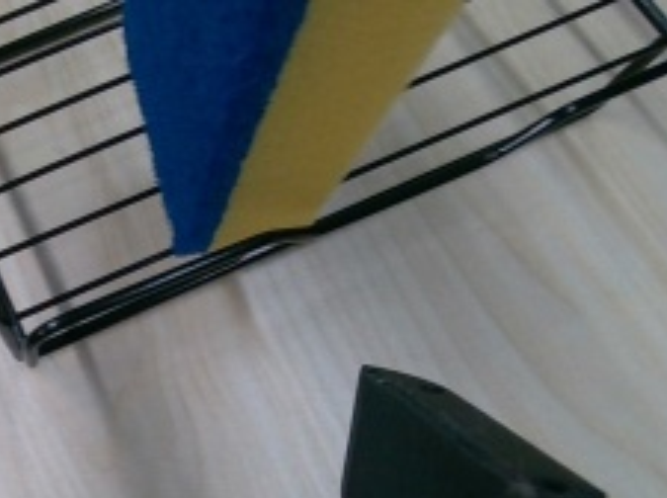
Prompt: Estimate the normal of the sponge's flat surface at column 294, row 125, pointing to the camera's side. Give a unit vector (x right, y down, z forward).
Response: [0.25, 0.90, -0.35]

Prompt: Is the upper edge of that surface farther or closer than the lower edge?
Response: Closer

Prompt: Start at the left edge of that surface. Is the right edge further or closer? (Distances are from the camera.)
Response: Further

